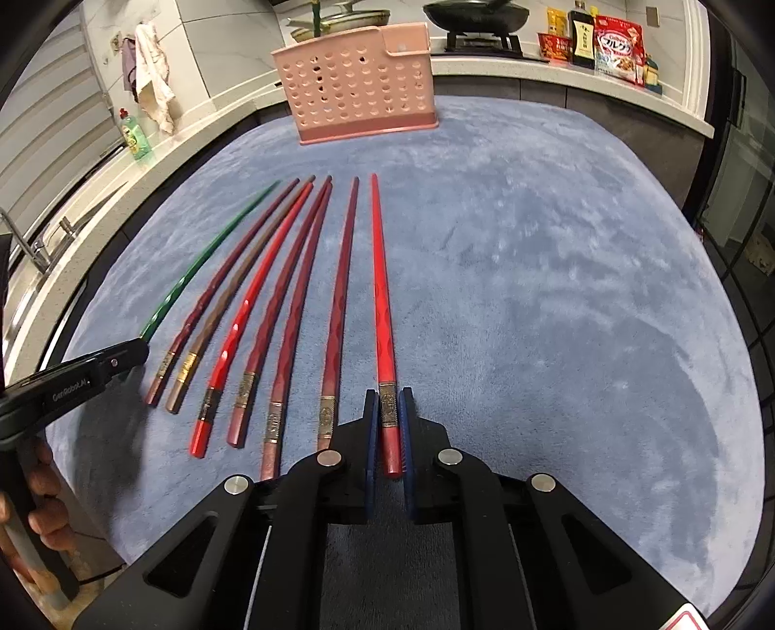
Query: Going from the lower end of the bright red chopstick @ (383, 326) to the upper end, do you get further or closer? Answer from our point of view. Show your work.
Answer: Ends: upper (374, 173); lower (393, 478)
Axis, lower to upper (right, down, forward): x=-0.06, y=-0.78, z=0.62
Result: further
